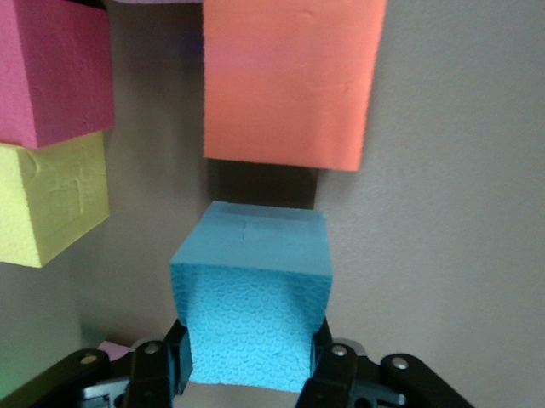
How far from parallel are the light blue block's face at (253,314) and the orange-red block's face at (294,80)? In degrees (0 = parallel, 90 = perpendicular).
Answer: 4°.
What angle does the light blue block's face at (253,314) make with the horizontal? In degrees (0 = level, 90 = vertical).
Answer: 4°.
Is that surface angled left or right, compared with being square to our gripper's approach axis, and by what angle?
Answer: Left by 4°.
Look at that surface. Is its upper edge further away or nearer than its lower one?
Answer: Nearer.
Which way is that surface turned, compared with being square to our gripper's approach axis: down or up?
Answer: Down.
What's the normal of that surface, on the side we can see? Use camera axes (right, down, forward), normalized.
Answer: [-0.07, 0.32, -0.94]
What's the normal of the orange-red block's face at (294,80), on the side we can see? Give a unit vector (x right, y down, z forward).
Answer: [-0.11, 0.37, -0.92]
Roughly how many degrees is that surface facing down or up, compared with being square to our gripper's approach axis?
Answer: Down by 17°.
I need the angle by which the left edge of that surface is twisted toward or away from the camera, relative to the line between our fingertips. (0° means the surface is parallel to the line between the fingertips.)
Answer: Away by 6°.
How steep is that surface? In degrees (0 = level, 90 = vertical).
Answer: 0°.
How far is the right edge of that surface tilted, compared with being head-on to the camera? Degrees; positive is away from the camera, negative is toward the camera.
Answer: -3
